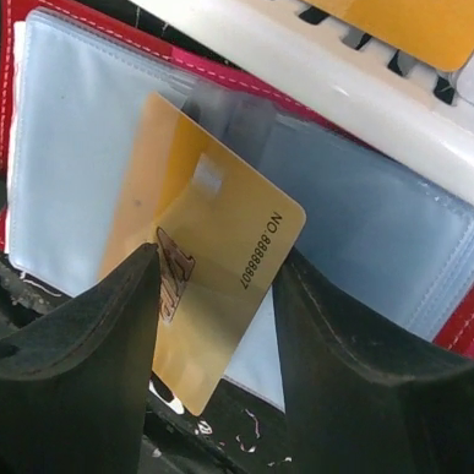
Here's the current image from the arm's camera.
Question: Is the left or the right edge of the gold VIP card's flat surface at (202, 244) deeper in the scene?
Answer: Left.

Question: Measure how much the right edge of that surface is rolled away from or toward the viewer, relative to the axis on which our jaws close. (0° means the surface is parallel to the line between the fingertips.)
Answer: 41 degrees toward.

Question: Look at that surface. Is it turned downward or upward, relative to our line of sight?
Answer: Down.

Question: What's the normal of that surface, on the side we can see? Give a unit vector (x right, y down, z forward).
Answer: [-0.63, 0.29, -0.72]

